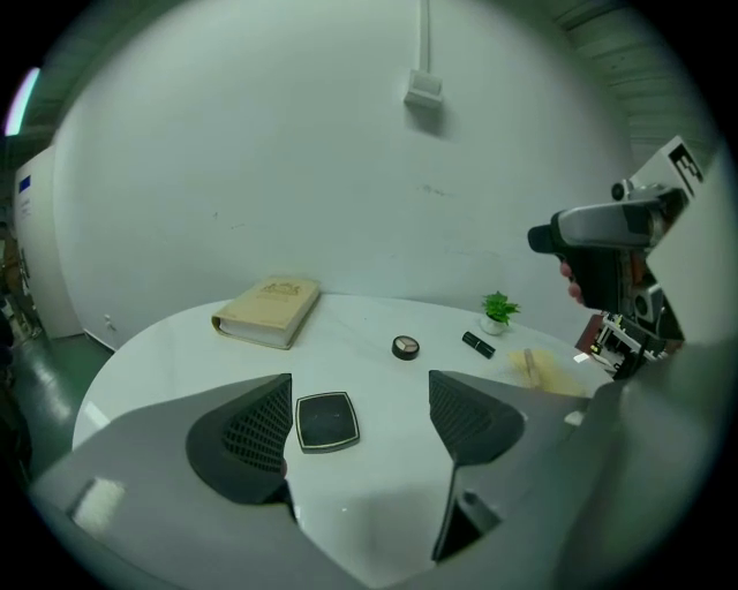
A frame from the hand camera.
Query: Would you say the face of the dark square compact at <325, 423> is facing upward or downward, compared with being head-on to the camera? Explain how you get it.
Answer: Normal (right, down, forward): x=0.14, y=-0.88, z=-0.45
Result: Up.
